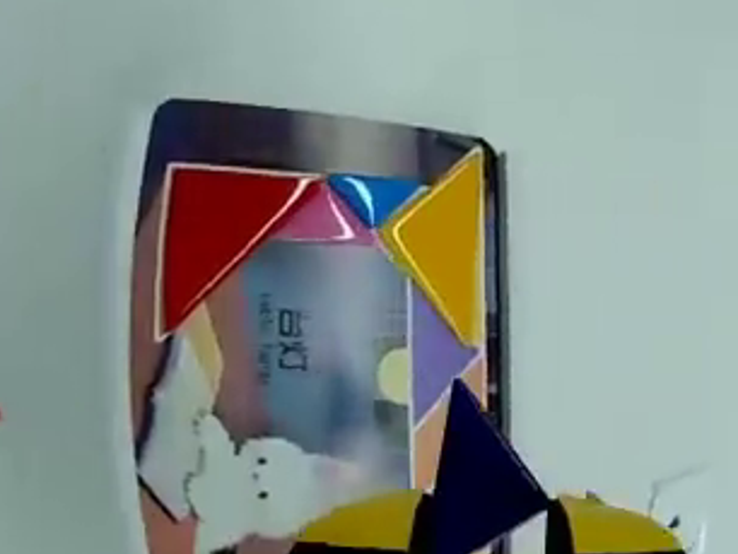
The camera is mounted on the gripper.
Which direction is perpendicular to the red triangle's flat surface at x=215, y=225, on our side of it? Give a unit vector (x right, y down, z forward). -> [0.27, -0.10, -0.96]
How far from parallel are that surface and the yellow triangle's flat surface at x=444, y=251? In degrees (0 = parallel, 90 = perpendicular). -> 0°.
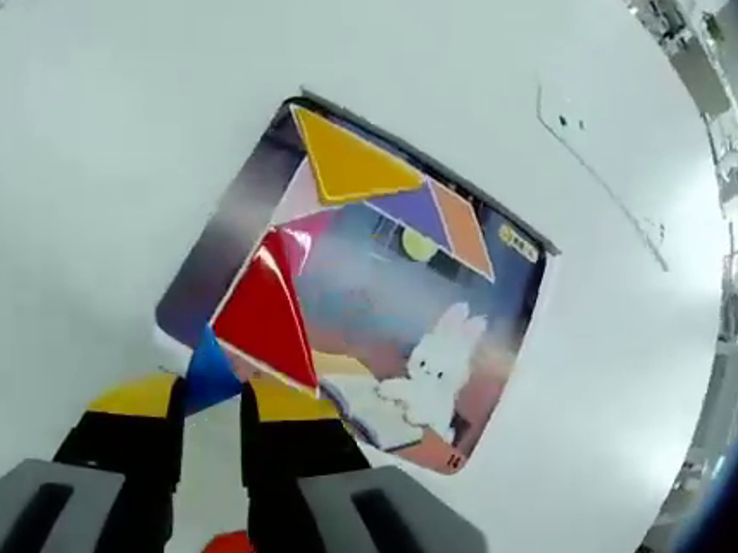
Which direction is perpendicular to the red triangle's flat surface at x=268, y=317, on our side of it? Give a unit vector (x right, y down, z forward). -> [0.30, -0.12, -0.95]
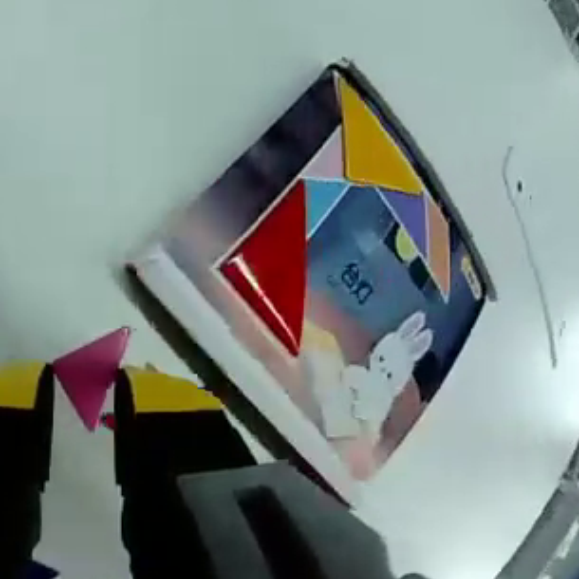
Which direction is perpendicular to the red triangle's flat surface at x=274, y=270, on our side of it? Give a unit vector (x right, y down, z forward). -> [0.49, 0.02, -0.87]
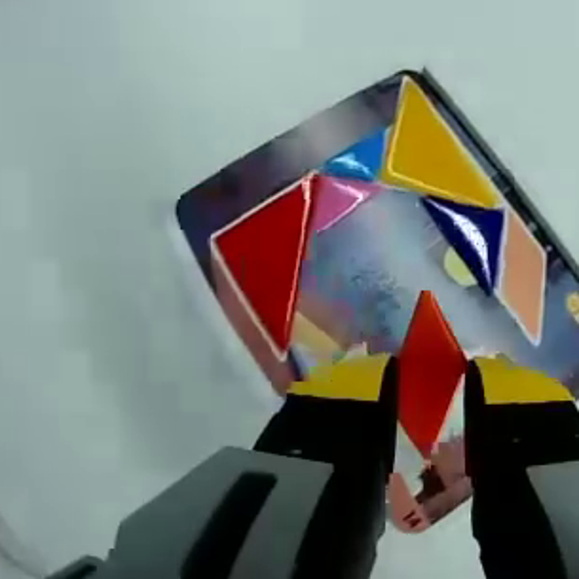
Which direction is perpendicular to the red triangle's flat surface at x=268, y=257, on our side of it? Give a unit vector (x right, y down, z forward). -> [-0.12, -0.09, -0.99]
